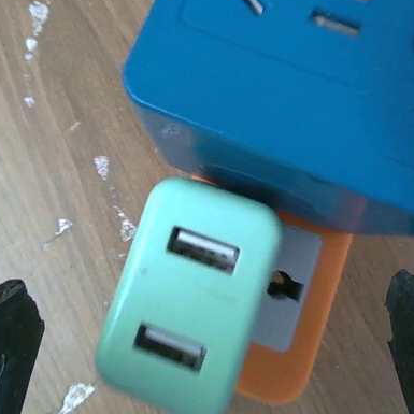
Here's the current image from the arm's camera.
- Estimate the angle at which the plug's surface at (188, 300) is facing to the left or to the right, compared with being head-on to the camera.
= Left by 7 degrees.
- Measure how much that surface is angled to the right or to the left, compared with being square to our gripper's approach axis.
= Left by 4 degrees.
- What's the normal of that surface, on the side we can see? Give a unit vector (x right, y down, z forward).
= (-0.07, 0.00, -1.00)
